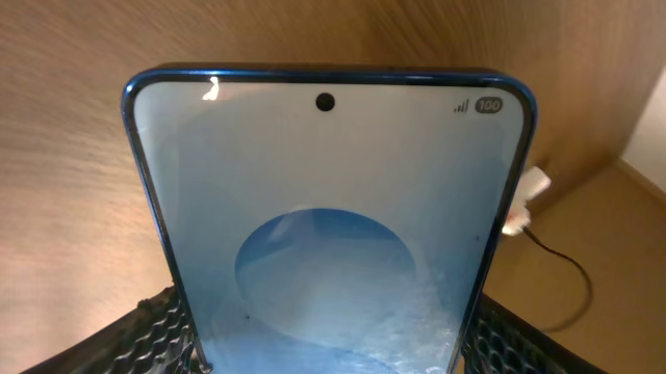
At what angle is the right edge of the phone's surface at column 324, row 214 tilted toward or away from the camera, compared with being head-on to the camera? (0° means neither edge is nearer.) 4 degrees toward the camera
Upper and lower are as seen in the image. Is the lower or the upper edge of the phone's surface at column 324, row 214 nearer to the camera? the upper edge
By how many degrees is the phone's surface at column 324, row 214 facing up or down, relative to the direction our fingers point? 3 degrees down
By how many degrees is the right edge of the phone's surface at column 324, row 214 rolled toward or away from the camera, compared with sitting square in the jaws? 2 degrees toward the camera
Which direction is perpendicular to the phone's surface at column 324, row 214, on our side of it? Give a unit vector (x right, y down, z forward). [-0.04, 0.48, -0.88]
